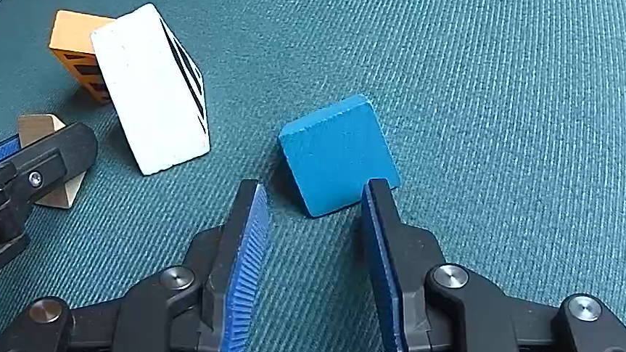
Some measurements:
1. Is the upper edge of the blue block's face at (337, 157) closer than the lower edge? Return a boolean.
True
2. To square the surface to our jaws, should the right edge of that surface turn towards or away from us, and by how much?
Turn it away from us by 3 degrees
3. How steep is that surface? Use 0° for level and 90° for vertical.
45 degrees
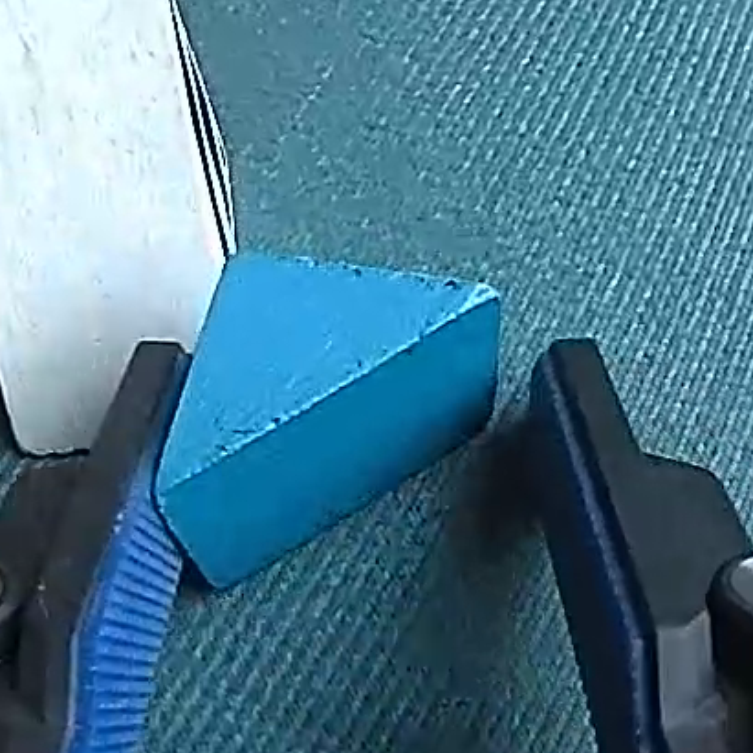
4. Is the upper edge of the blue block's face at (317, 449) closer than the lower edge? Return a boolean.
True
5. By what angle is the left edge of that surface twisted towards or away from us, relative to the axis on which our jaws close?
Towards by 33 degrees
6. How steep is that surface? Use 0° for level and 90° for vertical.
84 degrees
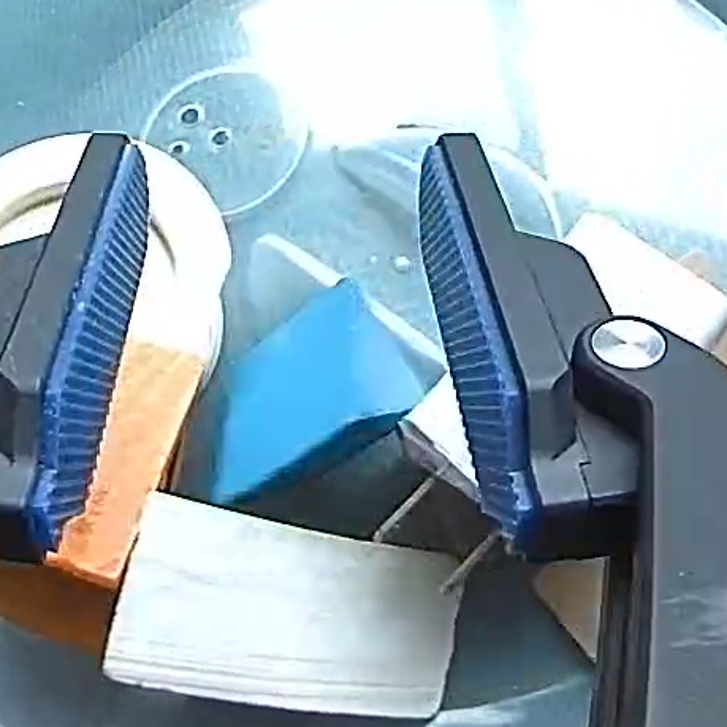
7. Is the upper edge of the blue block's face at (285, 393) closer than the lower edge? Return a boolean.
False
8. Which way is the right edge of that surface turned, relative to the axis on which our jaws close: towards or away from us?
Towards
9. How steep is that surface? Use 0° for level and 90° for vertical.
22 degrees
